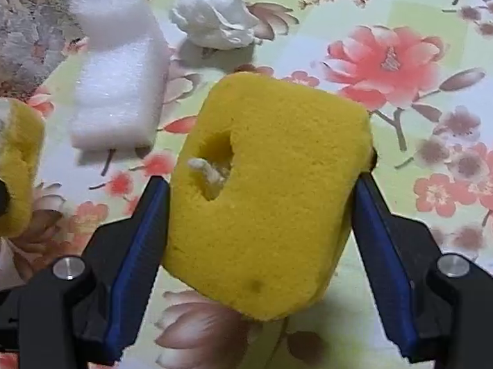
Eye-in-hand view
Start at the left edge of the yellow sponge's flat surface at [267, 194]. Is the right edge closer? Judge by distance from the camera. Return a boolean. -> True
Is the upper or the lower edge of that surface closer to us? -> The lower edge.
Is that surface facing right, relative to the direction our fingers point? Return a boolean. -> False
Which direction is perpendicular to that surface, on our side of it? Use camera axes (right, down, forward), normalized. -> x=-0.31, y=-0.23, z=-0.92
